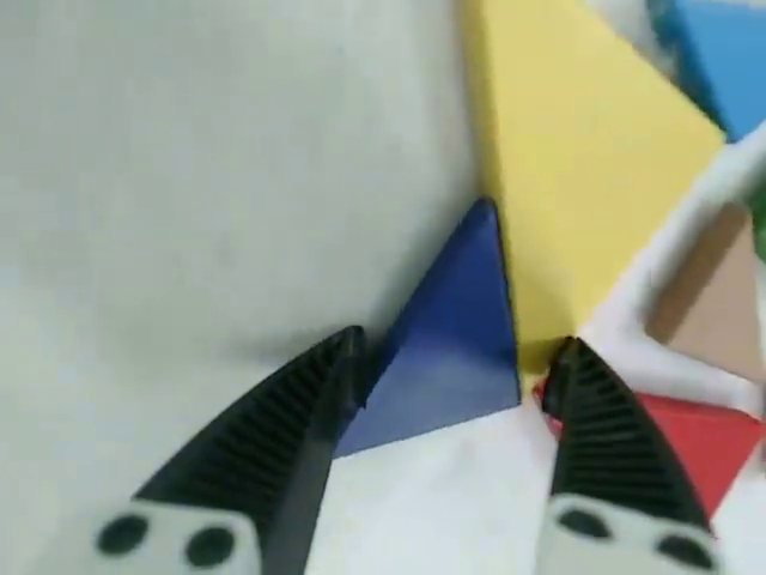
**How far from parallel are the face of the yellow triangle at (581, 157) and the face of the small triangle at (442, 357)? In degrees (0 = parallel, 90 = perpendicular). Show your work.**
Normal (right, down, forward): [0.16, 0.35, -0.92]
Other normal: [0.19, 0.43, -0.88]
Result: 5°

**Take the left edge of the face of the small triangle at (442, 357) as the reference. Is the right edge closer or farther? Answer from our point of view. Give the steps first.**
Normal (right, down, forward): [0.19, 0.43, -0.88]
Result: farther

